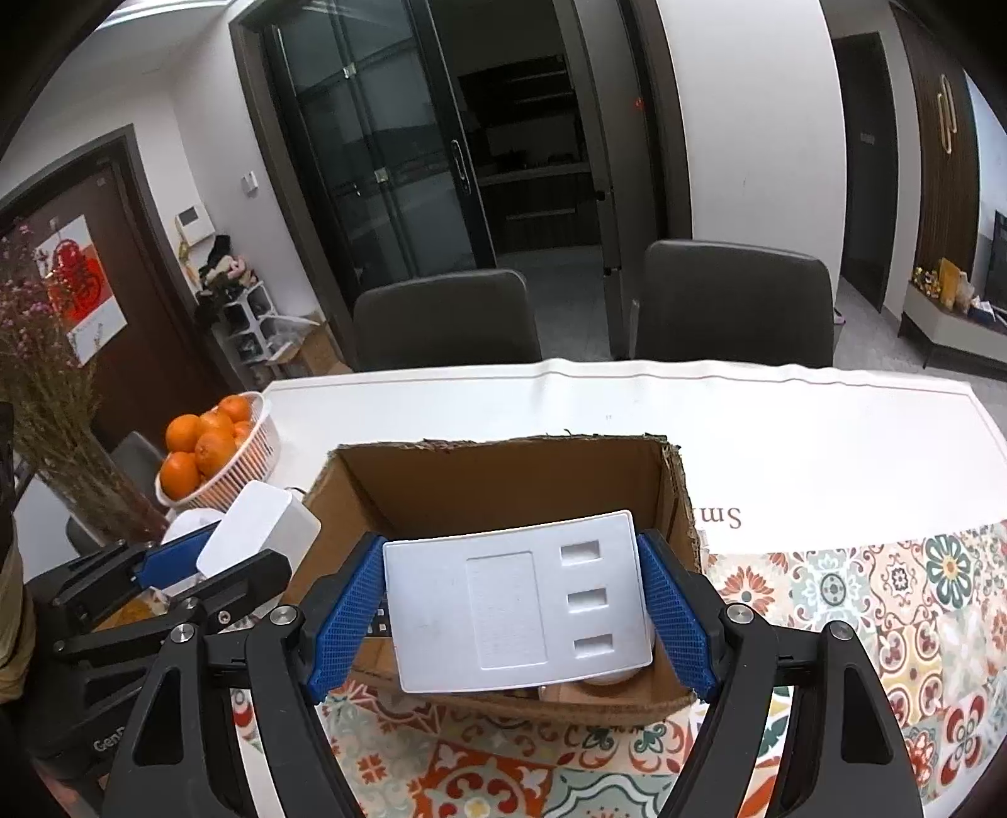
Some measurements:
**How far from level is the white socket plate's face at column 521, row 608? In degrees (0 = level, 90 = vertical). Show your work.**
Normal (right, down, forward): [-0.09, -0.36, -0.93]
Up: [-0.22, -0.76, -0.61]
Result: 30 deg

